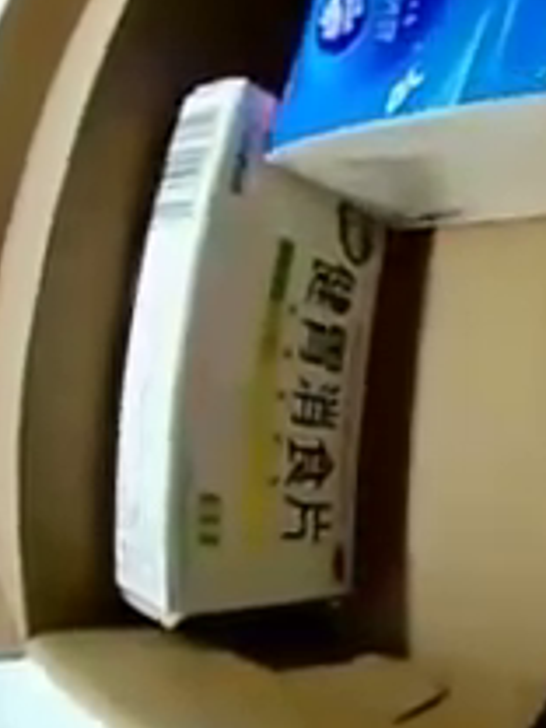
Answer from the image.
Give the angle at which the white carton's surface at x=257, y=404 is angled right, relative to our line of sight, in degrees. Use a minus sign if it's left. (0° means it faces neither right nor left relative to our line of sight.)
40
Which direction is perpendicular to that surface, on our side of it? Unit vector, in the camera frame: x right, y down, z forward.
(0.66, 0.07, -0.75)
